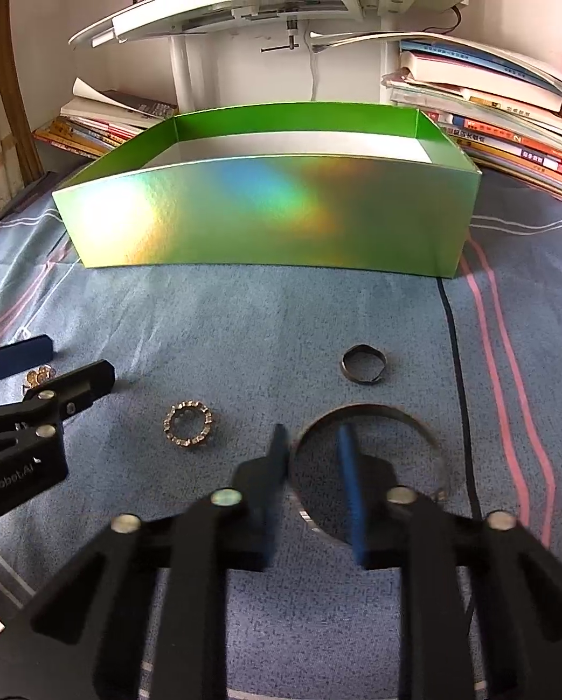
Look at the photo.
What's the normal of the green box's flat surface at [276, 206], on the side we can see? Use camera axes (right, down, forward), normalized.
(-0.17, 0.79, -0.59)

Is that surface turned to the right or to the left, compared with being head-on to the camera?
Left.

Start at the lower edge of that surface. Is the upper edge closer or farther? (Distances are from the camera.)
Closer.

